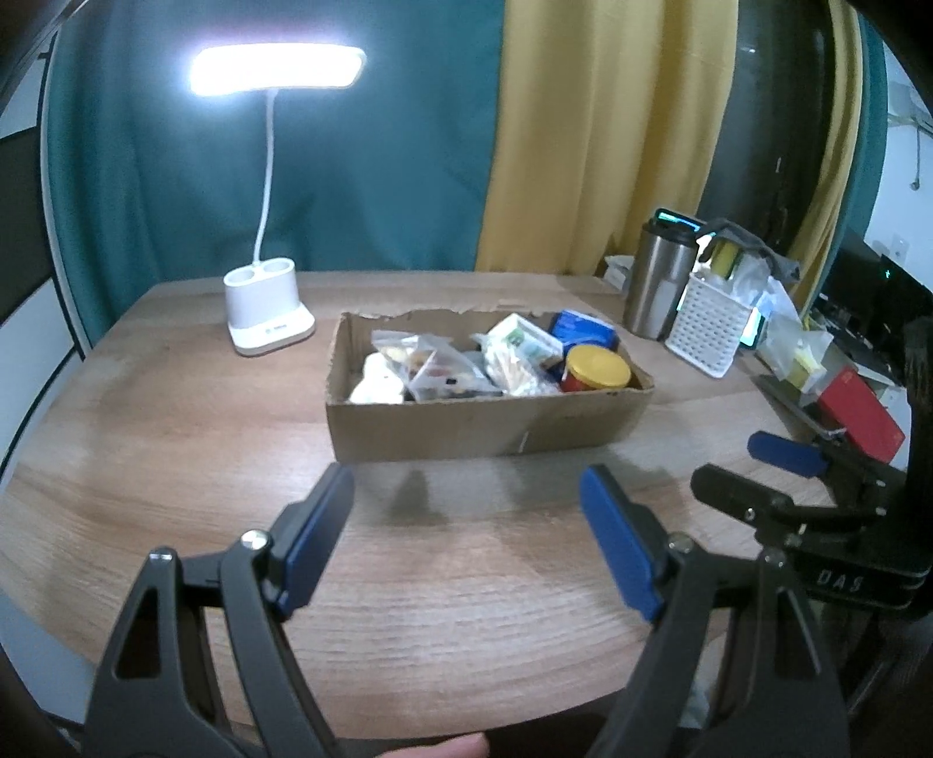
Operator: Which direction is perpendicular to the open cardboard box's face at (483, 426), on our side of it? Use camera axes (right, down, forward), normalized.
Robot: (0.16, 0.70, -0.70)
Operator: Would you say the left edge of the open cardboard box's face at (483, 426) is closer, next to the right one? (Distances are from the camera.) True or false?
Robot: true
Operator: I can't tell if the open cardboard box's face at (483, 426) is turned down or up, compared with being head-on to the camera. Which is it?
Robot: down
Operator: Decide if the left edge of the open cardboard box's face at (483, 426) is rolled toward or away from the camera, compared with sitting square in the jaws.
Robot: toward the camera
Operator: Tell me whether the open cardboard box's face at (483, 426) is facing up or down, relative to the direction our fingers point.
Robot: down
